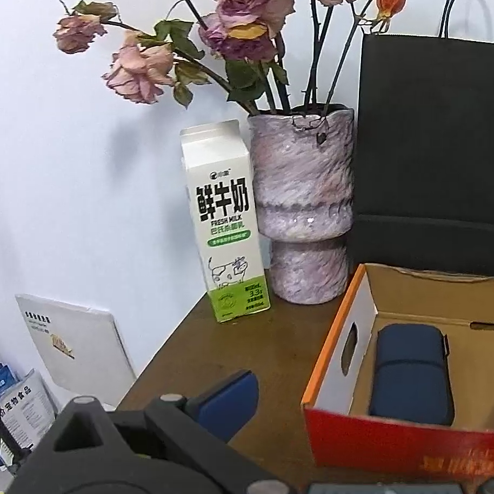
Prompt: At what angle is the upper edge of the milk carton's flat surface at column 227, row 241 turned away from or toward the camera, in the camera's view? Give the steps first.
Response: Normal (right, down, forward): [0.23, 0.35, -0.91]
Result: 20° toward the camera

